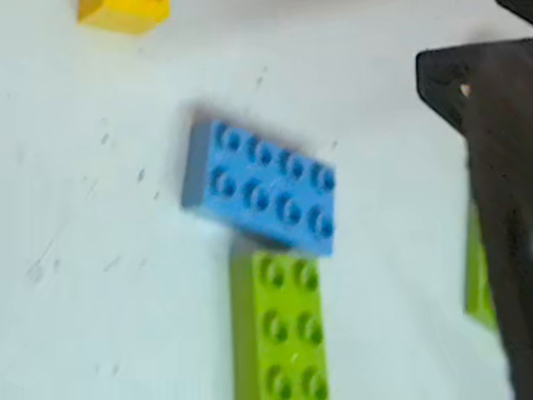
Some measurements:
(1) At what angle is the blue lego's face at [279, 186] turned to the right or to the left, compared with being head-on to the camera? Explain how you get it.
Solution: Normal (right, down, forward): [0.53, -0.12, -0.84]
Result: 33 deg to the right
